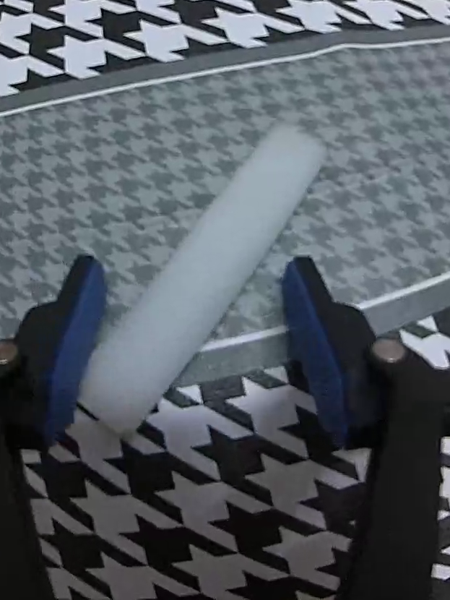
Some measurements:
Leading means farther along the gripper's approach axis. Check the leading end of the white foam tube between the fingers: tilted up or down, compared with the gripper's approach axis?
up
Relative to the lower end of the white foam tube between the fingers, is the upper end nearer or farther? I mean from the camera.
farther
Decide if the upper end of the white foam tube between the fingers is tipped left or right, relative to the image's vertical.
right
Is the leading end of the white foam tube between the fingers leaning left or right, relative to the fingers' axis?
right
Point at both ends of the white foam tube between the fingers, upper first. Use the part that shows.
x=307, y=134 and x=92, y=413
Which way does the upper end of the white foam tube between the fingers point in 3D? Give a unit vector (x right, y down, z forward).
[0.58, -0.79, 0.19]
